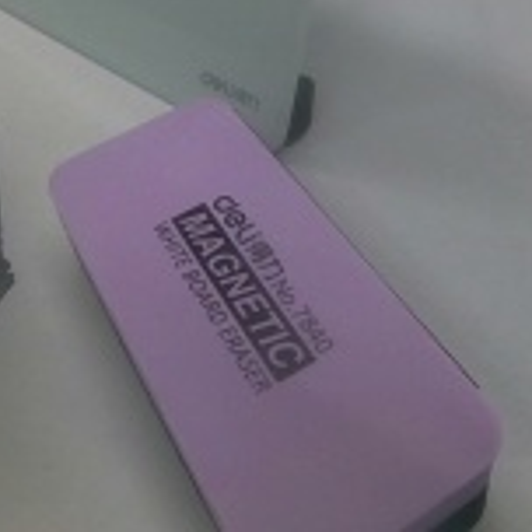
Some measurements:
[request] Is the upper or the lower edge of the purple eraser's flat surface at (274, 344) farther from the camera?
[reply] The upper edge.
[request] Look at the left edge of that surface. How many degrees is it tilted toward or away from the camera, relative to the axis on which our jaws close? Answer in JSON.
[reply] {"direction": "away", "degrees": 6}
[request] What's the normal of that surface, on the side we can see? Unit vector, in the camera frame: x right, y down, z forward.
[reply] (-0.09, -0.56, -0.82)
